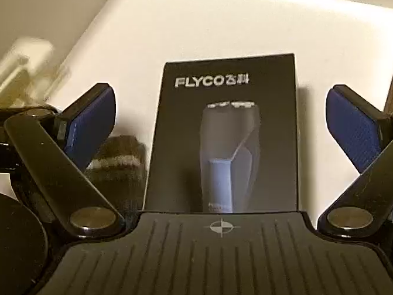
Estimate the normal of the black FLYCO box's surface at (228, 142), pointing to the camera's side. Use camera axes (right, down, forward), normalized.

(-0.25, -0.37, -0.89)

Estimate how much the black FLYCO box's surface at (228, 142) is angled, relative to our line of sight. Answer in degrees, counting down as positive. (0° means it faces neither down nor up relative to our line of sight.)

-23

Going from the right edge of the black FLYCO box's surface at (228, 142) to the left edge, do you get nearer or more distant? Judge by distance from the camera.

more distant

